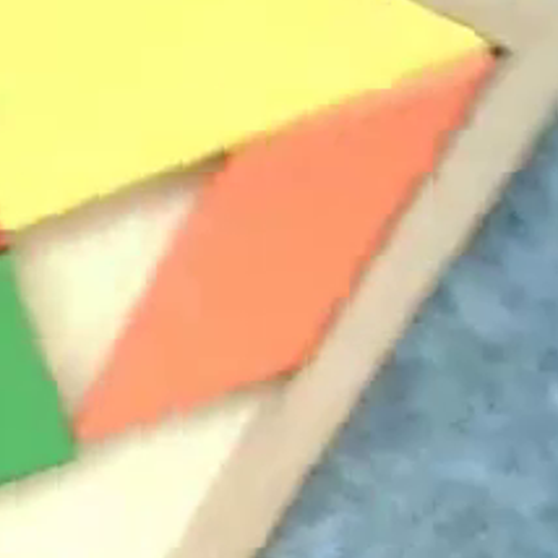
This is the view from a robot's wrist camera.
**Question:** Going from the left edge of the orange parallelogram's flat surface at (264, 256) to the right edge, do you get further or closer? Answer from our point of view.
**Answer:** Further.

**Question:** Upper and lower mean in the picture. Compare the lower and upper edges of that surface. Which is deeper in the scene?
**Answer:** Lower.

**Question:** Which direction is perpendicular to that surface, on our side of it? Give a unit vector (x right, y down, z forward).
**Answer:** (0.28, 0.28, -0.92)

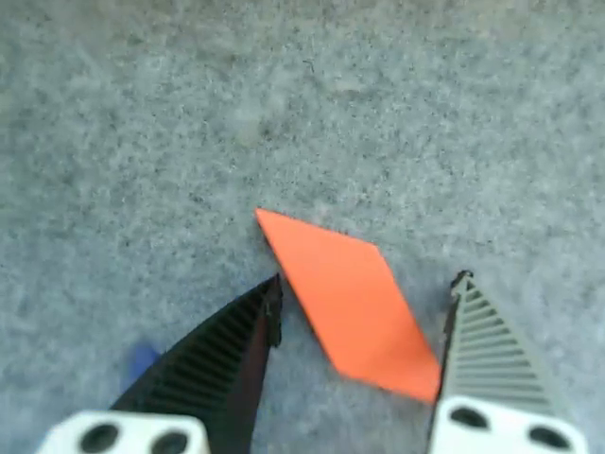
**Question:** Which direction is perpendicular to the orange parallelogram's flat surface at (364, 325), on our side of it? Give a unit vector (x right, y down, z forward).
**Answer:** (0.06, -0.11, -0.99)

